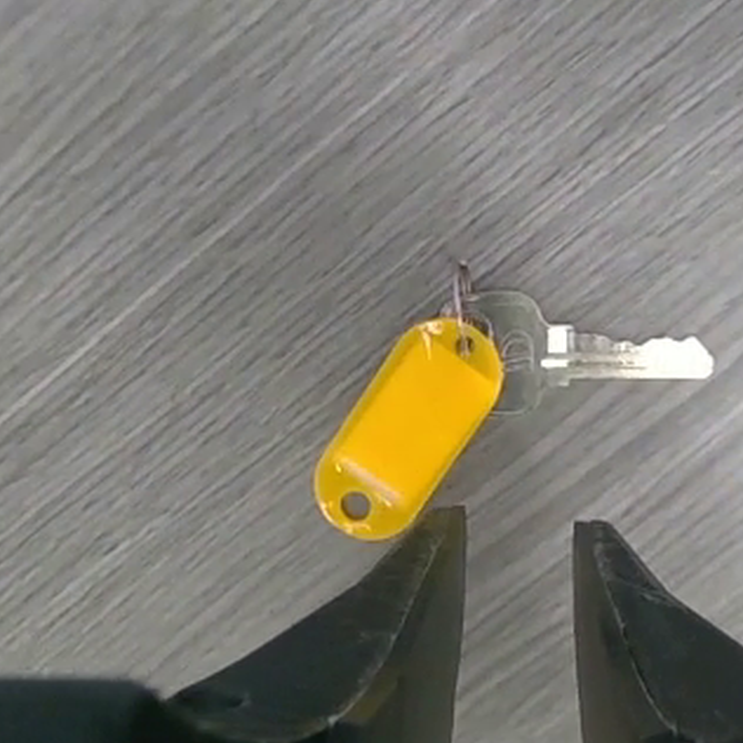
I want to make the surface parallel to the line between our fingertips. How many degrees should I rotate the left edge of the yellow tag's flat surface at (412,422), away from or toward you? turn it toward me by 2 degrees
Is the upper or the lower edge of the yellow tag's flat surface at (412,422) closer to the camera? upper
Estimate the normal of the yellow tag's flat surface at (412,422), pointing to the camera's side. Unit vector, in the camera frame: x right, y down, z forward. [-0.20, 0.10, -0.97]
